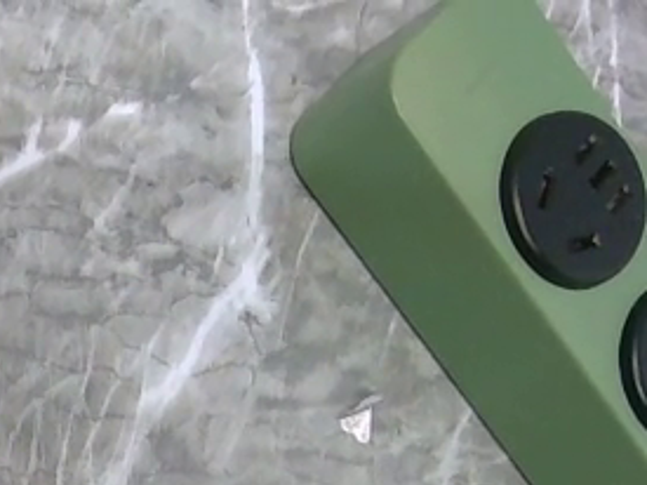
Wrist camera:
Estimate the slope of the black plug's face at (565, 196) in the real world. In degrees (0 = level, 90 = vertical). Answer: 1 deg.
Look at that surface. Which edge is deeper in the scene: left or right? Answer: The right edge.
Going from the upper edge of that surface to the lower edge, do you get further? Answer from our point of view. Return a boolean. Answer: False
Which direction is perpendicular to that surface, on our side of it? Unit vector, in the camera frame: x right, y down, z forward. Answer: x=0.61, y=-0.29, z=-0.73
